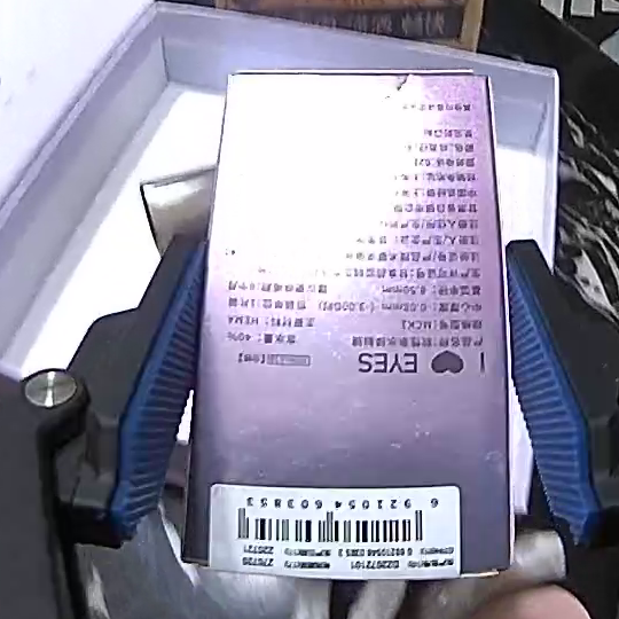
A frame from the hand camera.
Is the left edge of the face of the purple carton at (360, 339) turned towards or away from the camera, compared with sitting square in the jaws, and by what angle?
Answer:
1° away
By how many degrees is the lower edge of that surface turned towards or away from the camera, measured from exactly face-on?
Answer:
11° towards
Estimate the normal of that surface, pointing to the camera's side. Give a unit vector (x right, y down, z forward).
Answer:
[-0.05, -0.23, -0.97]
